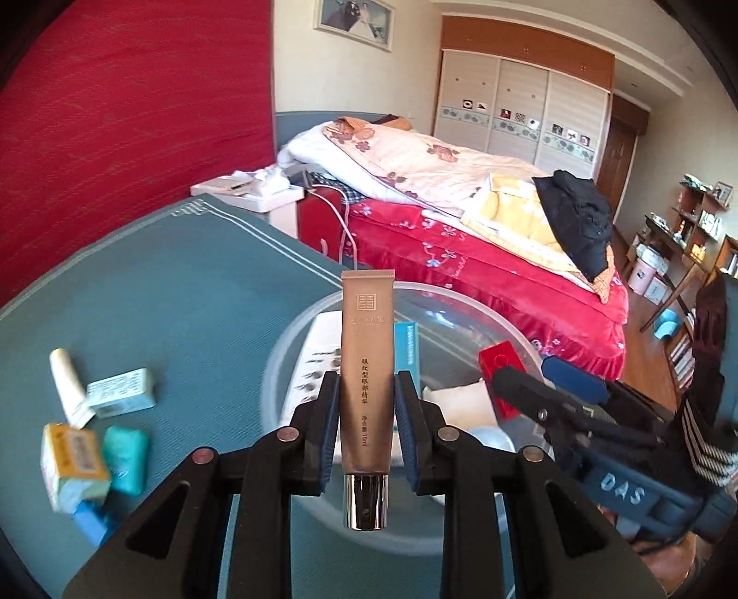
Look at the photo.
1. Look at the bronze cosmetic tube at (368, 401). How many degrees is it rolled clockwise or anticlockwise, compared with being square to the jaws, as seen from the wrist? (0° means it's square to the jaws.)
1° clockwise.
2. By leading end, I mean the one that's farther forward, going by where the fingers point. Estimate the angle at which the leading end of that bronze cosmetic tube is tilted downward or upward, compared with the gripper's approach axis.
56° up.
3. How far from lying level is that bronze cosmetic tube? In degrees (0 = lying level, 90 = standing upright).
29°.
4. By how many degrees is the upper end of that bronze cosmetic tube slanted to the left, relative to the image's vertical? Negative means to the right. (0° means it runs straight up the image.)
-1
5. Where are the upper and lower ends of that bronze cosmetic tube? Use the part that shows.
(369, 270) and (366, 530)
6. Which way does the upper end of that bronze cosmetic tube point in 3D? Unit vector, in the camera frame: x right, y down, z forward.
x=0.01, y=-0.93, z=0.36
